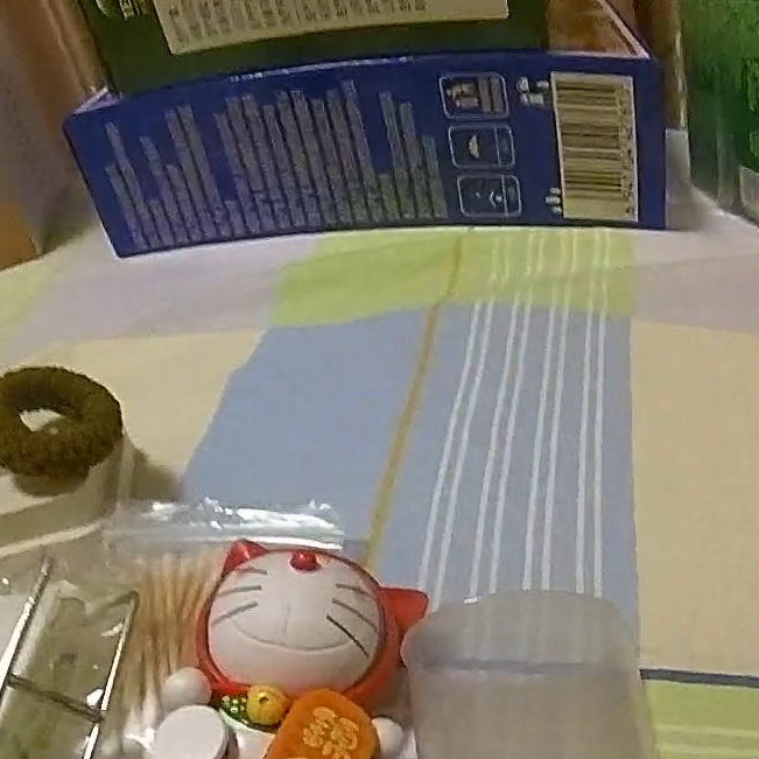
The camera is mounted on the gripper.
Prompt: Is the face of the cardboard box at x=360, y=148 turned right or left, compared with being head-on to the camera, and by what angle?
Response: left by 8 degrees

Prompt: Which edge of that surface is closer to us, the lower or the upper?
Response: upper

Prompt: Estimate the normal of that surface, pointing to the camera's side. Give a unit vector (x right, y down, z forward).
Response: (-0.13, 0.54, -0.83)

